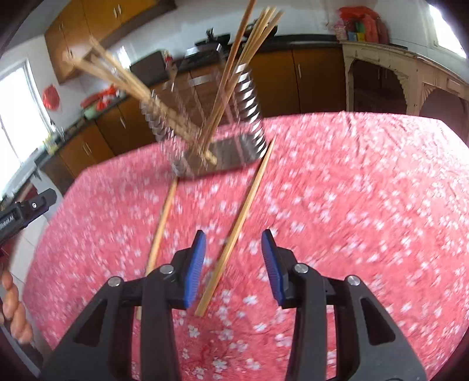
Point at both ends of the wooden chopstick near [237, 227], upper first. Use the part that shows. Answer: [274, 136] and [197, 316]
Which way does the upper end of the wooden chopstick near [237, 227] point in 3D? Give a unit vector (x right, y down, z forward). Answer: x=0.36, y=-0.73, z=0.58
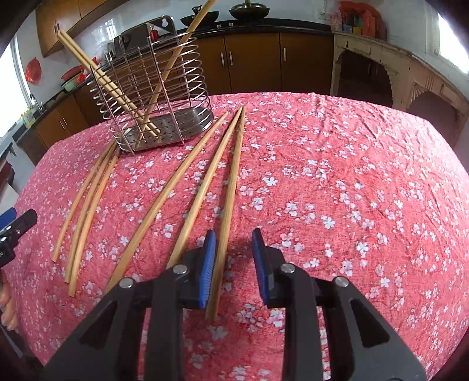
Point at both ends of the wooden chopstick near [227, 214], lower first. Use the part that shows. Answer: [211, 320] and [245, 106]
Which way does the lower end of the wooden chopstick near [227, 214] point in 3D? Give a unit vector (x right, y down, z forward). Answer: x=-0.12, y=0.79, z=-0.60
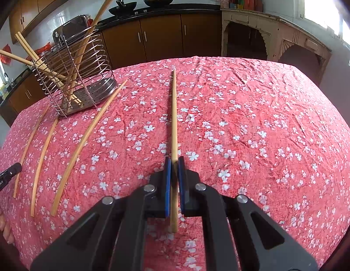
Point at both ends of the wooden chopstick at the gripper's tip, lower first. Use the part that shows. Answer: [174, 232] and [174, 69]
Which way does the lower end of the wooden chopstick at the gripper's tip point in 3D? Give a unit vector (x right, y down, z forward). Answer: x=0.00, y=0.79, z=-0.61
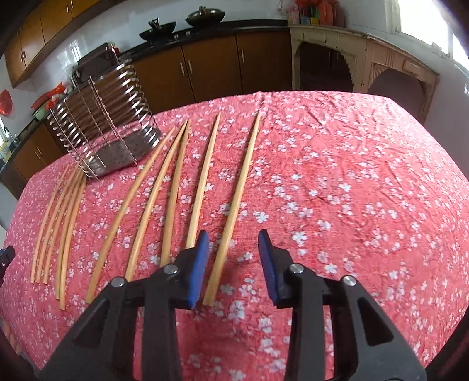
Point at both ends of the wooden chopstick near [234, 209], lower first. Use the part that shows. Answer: [207, 305] and [260, 111]
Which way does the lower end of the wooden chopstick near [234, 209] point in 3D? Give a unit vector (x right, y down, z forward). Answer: x=-0.23, y=0.77, z=-0.60
